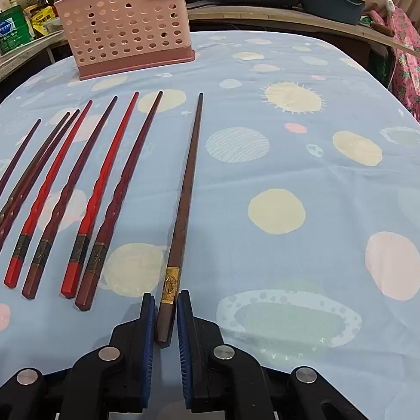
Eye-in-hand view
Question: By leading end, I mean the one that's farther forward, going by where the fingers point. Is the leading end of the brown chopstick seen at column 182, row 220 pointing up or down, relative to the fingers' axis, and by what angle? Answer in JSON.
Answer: {"direction": "up", "degrees": 41}

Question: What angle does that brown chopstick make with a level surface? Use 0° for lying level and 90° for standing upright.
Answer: 1°

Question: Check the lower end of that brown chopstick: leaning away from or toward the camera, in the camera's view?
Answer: toward

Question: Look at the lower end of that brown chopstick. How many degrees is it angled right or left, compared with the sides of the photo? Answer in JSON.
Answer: {"direction": "left", "degrees": 9}

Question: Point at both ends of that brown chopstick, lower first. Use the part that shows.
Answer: column 160, row 347 and column 201, row 92

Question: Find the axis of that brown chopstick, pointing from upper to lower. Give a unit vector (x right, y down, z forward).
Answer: (-0.06, 0.76, -0.65)

